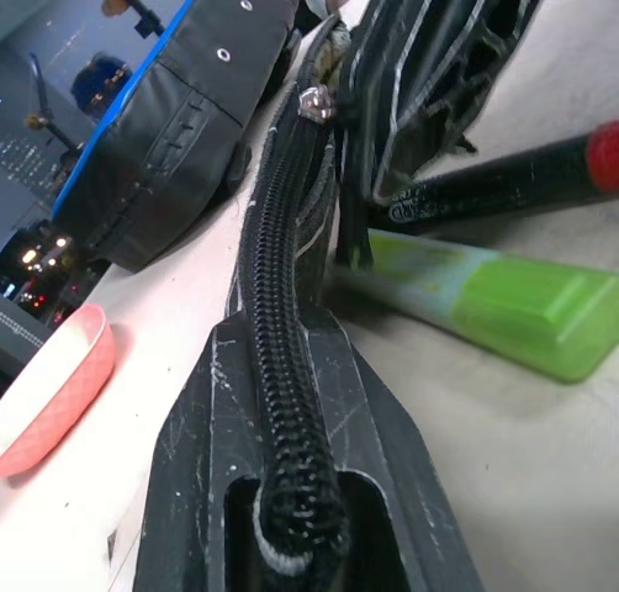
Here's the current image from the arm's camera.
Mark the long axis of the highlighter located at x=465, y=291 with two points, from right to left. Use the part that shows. x=617, y=346 and x=343, y=246
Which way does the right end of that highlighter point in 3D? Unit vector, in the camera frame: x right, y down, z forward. x=0.42, y=0.27, z=-0.86
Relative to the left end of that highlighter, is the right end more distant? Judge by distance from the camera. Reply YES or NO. NO
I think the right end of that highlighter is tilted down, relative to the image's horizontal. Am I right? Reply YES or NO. YES
